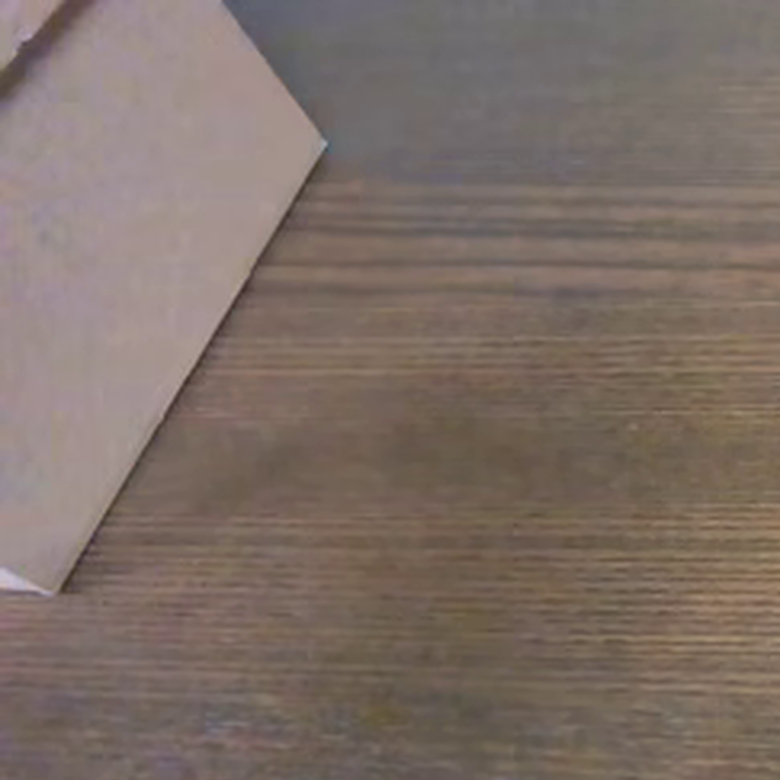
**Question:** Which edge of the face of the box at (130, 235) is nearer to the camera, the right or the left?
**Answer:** left

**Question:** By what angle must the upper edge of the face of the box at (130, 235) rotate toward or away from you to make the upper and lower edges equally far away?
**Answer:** turn it away from me by 5°

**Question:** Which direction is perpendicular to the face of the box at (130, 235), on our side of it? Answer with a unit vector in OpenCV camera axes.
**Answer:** x=0.84, y=0.11, z=-0.54

